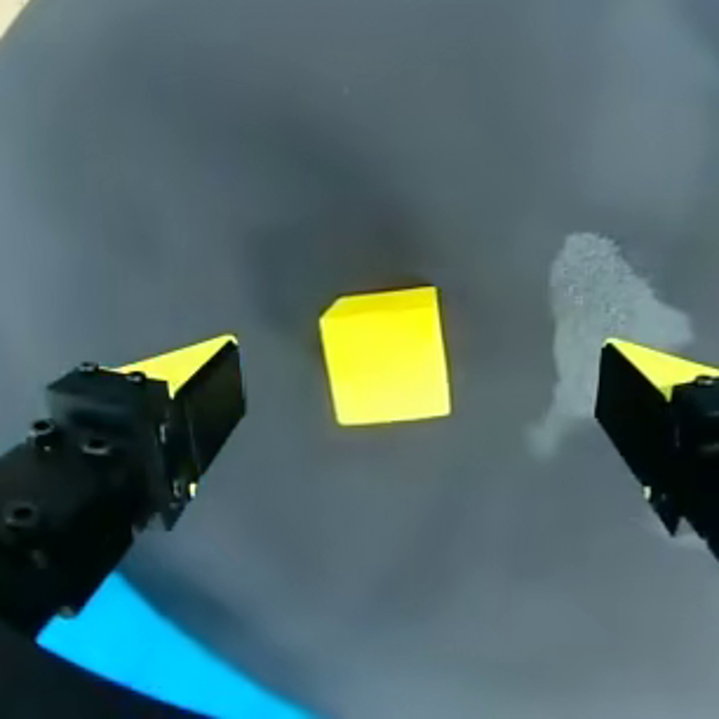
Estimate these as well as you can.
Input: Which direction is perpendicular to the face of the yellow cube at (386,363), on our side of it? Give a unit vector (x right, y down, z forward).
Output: x=-0.11, y=0.33, z=-0.94
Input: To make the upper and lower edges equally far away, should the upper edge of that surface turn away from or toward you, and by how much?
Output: turn it 19° away from me
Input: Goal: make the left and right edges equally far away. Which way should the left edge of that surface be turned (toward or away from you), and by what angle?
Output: turn it 4° toward me
